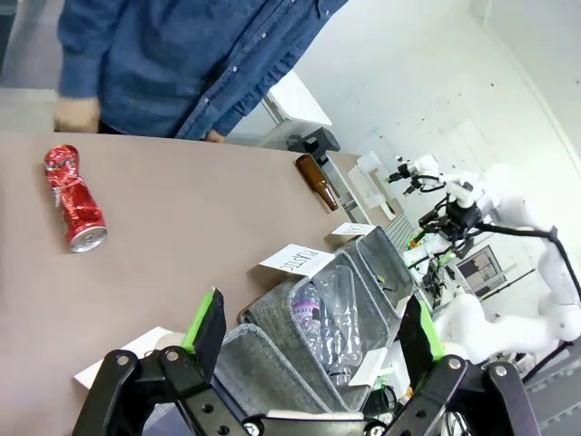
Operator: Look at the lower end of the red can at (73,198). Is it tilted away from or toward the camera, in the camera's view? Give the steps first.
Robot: Ends: lower (92,248); upper (57,146)
Axis, upper to lower (right, down, forward): (0.52, 0.84, -0.13)
Result: toward the camera
